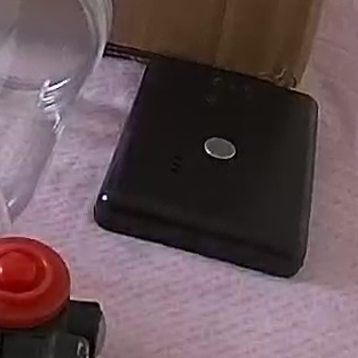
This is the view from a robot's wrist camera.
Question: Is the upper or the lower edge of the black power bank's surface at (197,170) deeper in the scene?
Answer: upper

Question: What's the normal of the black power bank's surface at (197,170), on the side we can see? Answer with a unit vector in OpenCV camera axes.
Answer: [0.19, -0.72, -0.66]

